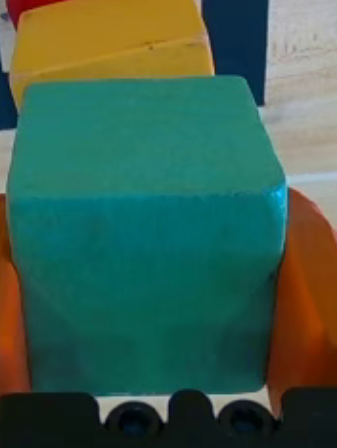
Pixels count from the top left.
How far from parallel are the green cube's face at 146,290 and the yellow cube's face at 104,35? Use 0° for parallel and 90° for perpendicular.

81 degrees

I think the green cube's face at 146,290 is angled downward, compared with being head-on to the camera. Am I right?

Yes

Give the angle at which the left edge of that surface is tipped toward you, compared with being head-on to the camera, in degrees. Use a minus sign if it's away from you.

5

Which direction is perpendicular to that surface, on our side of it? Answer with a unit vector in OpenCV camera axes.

(0.10, 0.54, -0.84)

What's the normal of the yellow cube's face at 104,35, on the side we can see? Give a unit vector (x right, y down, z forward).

(-0.19, -0.72, -0.67)

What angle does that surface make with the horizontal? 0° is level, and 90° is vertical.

84 degrees

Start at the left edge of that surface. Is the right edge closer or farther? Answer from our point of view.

Closer

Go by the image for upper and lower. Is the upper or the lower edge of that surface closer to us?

The lower edge

